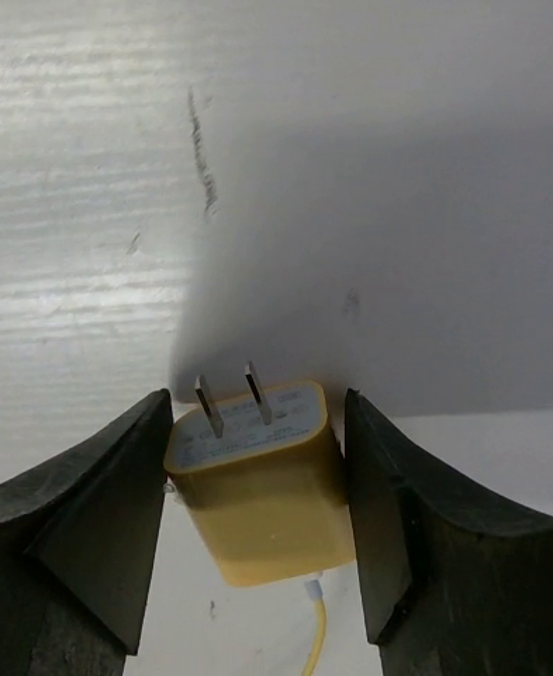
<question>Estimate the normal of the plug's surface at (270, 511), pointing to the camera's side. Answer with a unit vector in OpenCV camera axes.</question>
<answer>x=-0.03, y=0.45, z=-0.89</answer>
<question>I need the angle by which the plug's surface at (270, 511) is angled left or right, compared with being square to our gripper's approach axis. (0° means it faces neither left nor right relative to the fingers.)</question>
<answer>1° left</answer>
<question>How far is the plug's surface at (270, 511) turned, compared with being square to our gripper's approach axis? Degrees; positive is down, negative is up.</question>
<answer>-24</answer>
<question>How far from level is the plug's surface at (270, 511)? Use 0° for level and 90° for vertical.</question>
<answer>5°</answer>
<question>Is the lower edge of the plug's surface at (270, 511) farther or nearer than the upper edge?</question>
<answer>farther</answer>
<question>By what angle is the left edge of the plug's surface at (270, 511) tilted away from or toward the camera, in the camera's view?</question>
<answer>3° away</answer>
